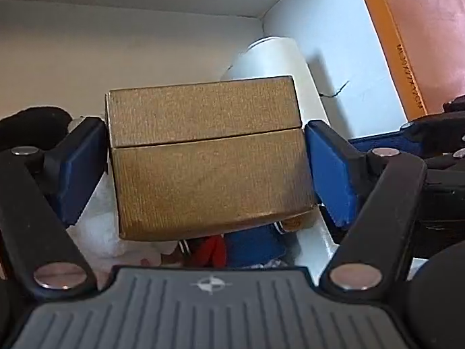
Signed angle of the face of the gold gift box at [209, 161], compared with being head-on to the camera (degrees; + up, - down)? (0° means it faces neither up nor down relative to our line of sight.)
3
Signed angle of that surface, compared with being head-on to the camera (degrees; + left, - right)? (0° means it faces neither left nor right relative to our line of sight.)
-7
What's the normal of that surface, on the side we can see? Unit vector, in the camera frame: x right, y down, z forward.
[0.17, -0.03, -0.99]
